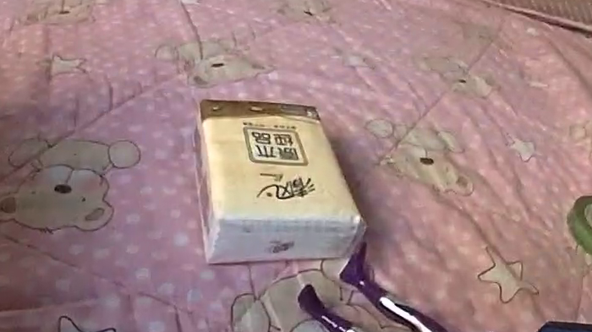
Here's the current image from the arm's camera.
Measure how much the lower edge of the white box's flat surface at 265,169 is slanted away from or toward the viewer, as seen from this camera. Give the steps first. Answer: Normal (right, down, forward): x=0.22, y=-0.76, z=-0.62
Result: 50 degrees toward the viewer.
